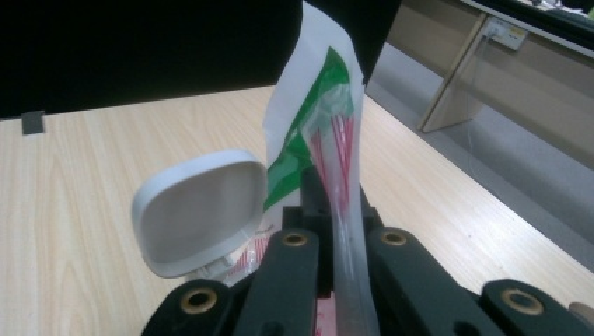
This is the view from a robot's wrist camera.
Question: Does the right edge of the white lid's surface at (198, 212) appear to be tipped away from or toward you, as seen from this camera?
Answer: away

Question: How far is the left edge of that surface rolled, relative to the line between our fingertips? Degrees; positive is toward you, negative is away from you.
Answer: 38

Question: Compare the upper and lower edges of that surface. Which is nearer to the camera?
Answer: upper

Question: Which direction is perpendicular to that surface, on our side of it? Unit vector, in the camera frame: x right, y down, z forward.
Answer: (0.62, 0.61, -0.49)

